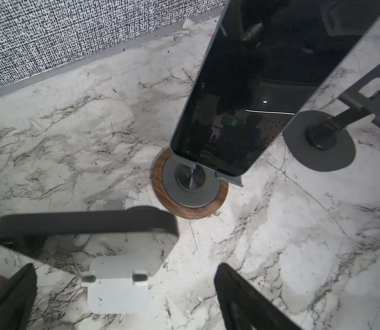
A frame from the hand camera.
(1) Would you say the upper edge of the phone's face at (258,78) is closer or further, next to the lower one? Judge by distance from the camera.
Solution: closer
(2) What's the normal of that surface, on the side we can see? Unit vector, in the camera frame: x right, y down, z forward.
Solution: (-0.08, 0.61, -0.79)
